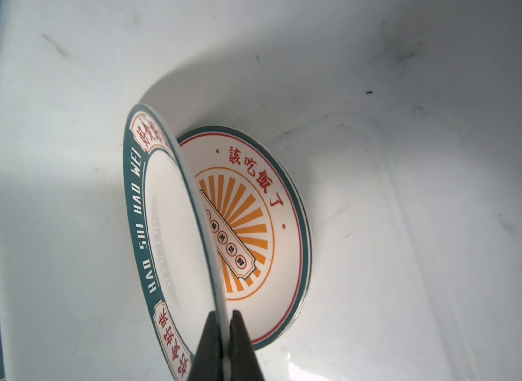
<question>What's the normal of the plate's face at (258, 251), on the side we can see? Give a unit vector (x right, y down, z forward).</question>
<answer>(-0.50, 0.05, -0.86)</answer>
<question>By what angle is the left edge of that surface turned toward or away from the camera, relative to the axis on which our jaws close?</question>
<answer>41° away</answer>
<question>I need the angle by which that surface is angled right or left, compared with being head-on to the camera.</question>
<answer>32° left</answer>
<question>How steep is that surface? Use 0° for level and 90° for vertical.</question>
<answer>2°</answer>
